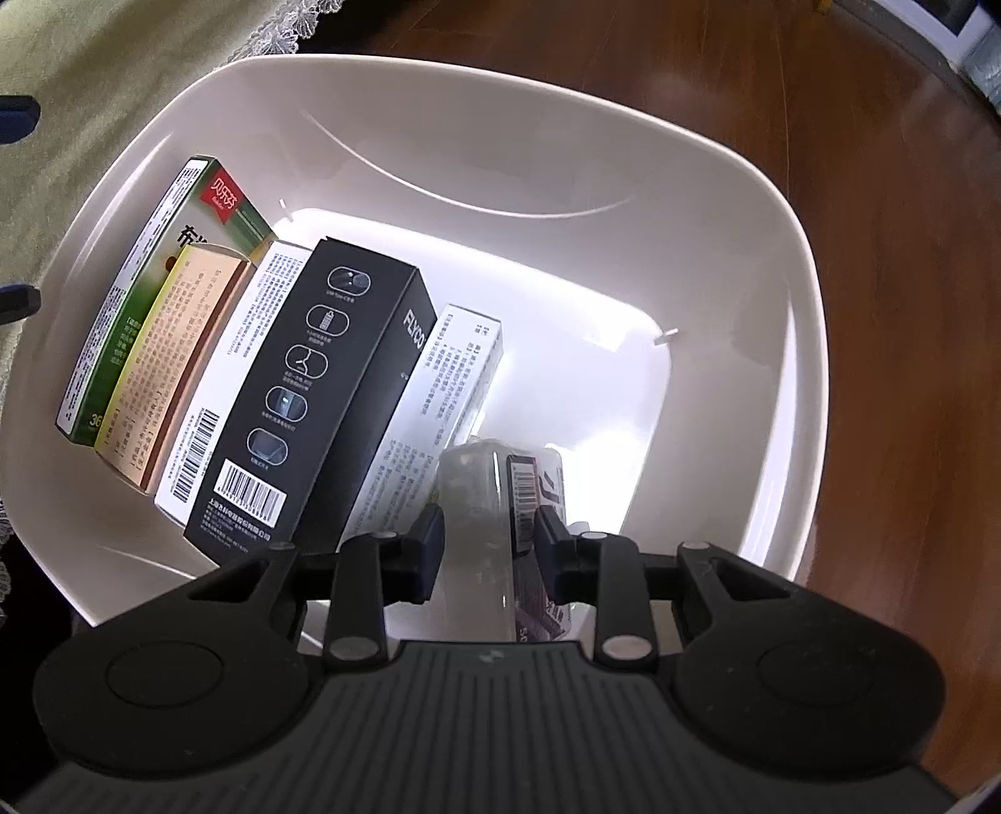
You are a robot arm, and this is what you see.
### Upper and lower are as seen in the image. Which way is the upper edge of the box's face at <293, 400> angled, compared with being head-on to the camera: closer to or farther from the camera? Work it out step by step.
Normal (right, down, forward): x=-0.01, y=-0.23, z=-0.97
Result: farther from the camera

